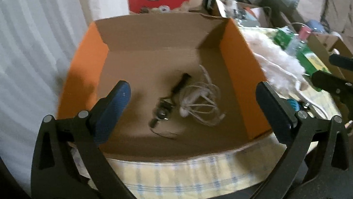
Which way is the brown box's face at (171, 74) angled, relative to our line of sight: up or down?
up
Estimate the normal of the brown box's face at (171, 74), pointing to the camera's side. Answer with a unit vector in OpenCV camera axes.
(0.01, -0.42, -0.91)
